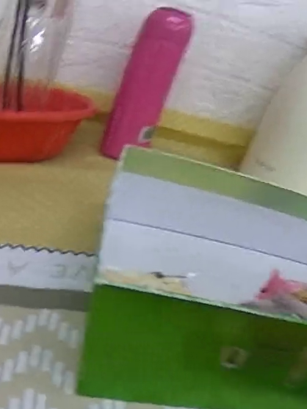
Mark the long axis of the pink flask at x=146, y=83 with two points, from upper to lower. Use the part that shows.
x=178, y=9 and x=120, y=159
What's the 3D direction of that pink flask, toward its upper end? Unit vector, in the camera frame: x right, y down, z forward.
x=0.26, y=-0.91, z=-0.32
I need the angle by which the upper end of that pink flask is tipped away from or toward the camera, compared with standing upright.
4° away
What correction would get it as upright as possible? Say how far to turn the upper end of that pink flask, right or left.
0°
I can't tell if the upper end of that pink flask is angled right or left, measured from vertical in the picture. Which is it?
right
